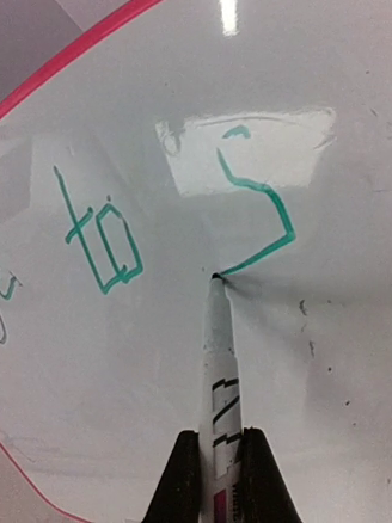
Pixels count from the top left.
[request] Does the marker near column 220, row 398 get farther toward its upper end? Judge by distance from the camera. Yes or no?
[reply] yes
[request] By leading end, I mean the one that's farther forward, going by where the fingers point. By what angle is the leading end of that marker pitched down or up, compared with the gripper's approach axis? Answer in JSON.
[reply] {"direction": "up", "degrees": 3}
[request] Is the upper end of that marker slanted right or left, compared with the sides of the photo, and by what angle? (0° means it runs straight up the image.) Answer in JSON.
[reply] {"direction": "left", "degrees": 1}
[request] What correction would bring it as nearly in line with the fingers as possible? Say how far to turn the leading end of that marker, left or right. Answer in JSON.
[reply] {"turn": "right", "degrees": 1}
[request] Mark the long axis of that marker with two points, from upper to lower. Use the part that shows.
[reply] column 219, row 274 and column 222, row 522
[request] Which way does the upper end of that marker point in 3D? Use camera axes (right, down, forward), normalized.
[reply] x=0.04, y=-0.55, z=0.84
